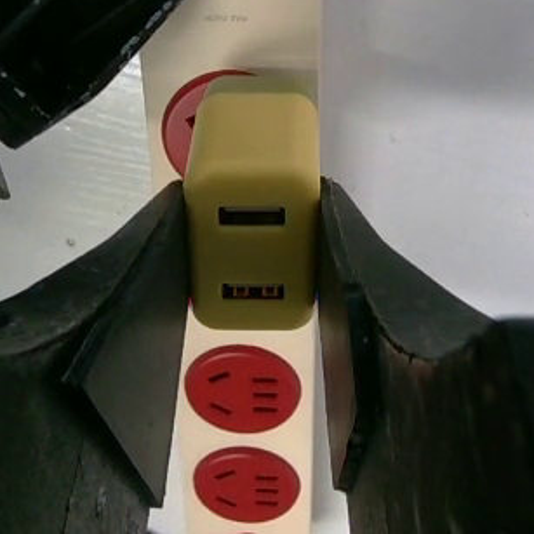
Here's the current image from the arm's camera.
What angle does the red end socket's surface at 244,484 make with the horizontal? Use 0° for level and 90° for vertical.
2 degrees.
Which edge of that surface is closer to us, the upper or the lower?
The upper edge.
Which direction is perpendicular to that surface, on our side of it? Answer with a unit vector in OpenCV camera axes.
(-0.06, 0.58, -0.81)
